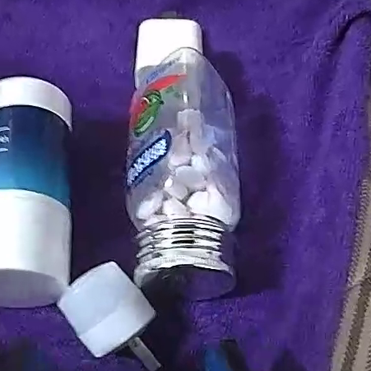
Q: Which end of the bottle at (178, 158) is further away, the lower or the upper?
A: upper
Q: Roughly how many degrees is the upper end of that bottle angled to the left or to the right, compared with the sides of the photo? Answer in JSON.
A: {"direction": "left", "degrees": 6}
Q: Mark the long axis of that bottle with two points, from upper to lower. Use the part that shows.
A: (162, 17) and (191, 299)
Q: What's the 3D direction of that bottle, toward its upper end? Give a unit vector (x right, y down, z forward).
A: (-0.09, -0.88, 0.47)
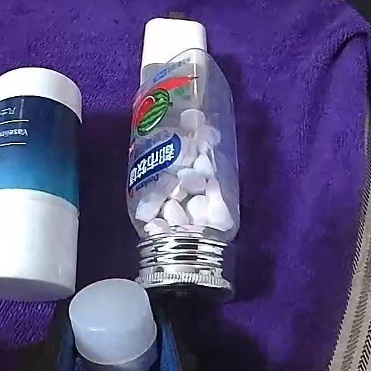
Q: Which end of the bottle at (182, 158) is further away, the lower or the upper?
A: upper
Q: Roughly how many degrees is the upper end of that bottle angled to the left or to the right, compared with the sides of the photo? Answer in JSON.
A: {"direction": "left", "degrees": 2}
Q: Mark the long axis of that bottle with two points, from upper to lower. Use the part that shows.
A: (175, 17) and (183, 299)
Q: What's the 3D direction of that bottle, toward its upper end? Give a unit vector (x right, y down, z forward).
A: (-0.02, -0.91, 0.41)
